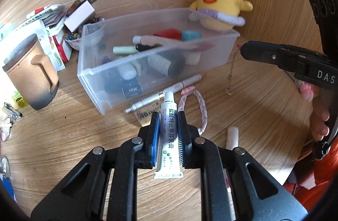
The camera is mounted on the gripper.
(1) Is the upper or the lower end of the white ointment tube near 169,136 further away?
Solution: The upper end.
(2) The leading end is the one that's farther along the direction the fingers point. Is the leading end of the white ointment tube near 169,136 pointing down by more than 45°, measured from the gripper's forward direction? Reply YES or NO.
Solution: NO
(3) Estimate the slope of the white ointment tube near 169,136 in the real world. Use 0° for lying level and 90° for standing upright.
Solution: 4°.
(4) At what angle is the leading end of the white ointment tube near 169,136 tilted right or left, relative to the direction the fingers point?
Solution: 0°.
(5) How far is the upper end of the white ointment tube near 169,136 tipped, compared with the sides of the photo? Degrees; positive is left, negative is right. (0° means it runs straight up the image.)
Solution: 0
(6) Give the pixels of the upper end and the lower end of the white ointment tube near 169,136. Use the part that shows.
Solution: 169,92 and 168,179
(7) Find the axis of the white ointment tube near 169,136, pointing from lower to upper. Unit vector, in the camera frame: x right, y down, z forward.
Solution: x=0.00, y=-0.82, z=0.57
